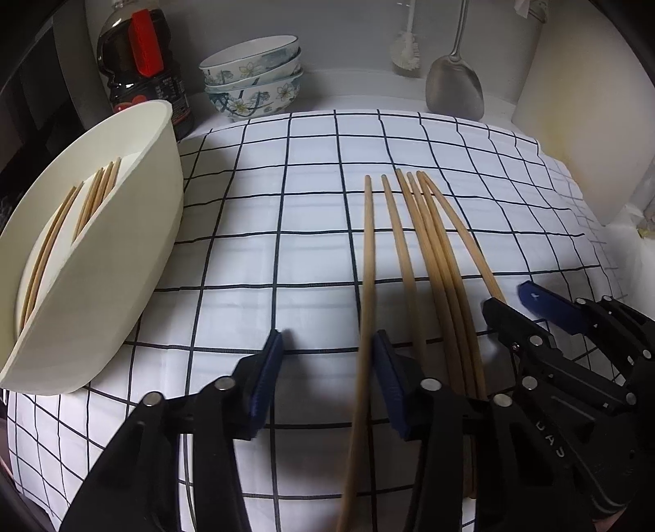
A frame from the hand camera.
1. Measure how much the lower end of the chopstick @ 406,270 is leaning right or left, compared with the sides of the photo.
Right by 11°.
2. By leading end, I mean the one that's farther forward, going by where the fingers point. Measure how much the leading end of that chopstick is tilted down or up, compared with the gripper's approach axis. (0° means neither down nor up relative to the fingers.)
Up by 44°.
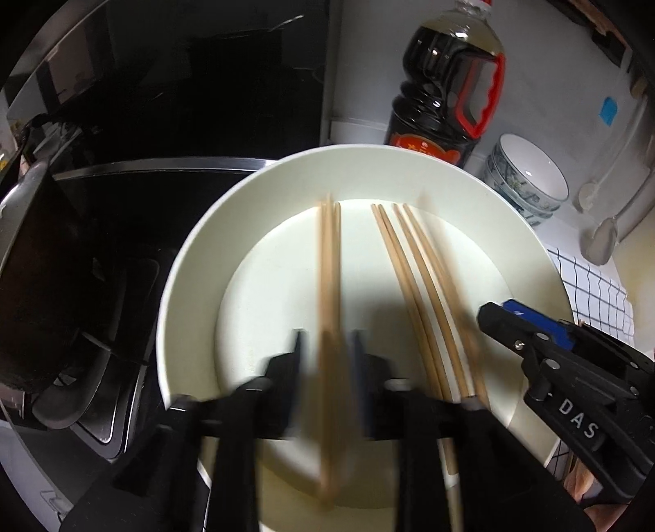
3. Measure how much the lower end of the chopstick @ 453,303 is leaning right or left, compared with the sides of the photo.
Right by 22°.
